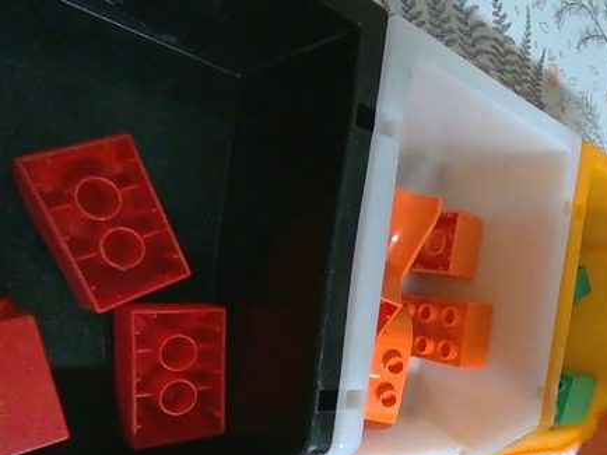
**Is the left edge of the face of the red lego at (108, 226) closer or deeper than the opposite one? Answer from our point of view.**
Closer

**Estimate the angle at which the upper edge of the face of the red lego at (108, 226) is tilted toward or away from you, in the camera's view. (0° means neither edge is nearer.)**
Toward by 1°

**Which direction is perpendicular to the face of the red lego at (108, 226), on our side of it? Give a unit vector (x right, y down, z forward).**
[0.47, 0.01, -0.88]

